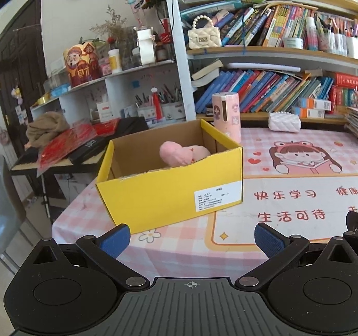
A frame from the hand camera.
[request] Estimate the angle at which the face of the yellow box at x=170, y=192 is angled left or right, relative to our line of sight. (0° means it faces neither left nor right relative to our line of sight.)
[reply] right by 13 deg
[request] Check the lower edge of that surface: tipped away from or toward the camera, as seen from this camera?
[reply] away
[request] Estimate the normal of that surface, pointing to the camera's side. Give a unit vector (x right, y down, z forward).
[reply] [0.22, 0.44, -0.87]
